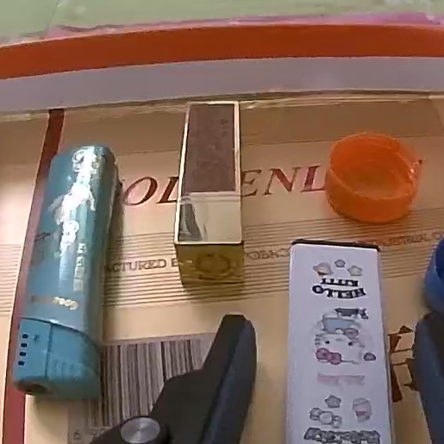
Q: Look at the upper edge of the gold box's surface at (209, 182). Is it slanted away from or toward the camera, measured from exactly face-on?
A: away from the camera
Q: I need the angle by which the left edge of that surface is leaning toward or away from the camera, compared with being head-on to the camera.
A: 3 degrees away from the camera
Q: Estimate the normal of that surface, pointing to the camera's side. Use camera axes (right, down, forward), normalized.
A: x=-0.02, y=-0.63, z=-0.78
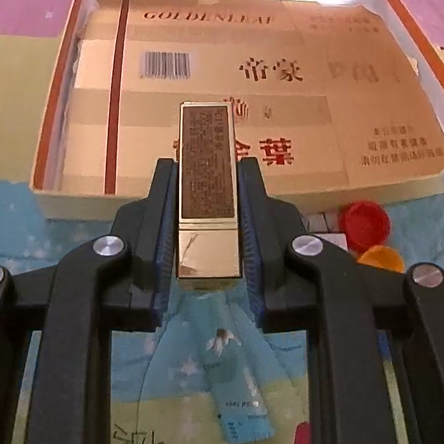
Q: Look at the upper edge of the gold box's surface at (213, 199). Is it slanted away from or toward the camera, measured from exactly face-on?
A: away from the camera
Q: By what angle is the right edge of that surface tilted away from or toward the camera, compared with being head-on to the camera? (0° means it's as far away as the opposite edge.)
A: 0 degrees
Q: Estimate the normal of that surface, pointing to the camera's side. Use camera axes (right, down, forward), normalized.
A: x=0.02, y=-0.29, z=-0.96
